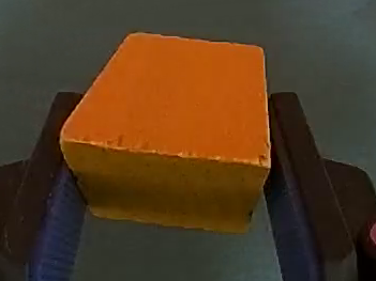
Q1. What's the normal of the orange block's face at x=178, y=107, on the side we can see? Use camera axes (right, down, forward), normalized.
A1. [0.07, -0.88, -0.46]

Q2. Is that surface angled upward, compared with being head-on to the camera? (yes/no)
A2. yes

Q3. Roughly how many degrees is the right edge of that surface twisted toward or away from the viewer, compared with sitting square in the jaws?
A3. away by 3 degrees

